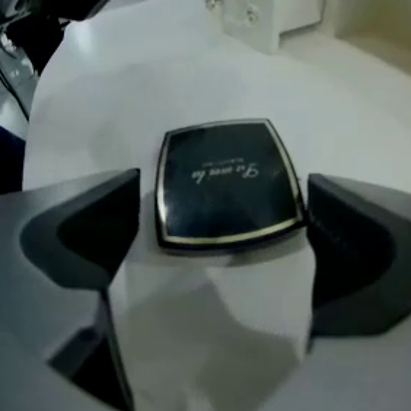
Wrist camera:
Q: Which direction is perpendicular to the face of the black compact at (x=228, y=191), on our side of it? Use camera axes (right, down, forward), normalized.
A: (-0.13, -0.31, -0.94)
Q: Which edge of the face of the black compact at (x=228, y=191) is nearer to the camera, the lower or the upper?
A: lower
